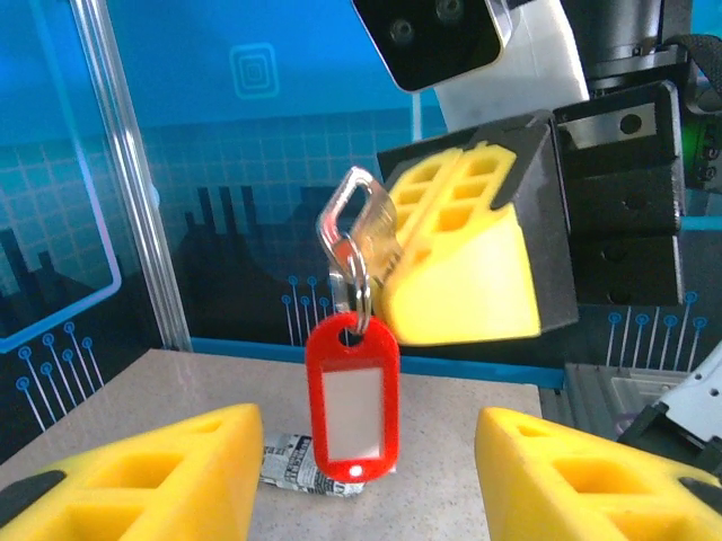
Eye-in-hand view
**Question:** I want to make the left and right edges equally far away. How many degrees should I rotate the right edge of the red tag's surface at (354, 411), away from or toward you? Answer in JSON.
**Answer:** {"turn": "toward", "degrees": 3}

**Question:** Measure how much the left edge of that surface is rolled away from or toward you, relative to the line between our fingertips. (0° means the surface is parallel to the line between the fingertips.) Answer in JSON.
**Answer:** {"direction": "toward", "degrees": 5}

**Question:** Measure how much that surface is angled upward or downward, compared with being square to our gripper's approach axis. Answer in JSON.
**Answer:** {"direction": "up", "degrees": 15}

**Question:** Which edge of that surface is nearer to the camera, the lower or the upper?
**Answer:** Upper.

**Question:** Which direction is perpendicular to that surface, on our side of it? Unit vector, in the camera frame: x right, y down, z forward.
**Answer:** [0.06, 0.21, -0.98]

